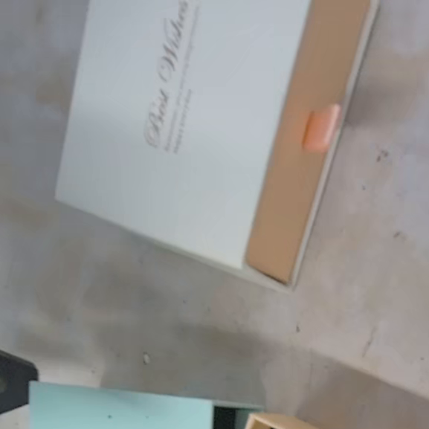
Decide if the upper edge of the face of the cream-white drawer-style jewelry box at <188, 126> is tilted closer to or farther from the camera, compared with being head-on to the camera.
farther
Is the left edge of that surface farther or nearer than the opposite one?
farther
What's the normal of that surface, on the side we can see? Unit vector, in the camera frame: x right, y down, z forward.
[-0.59, -0.29, -0.75]
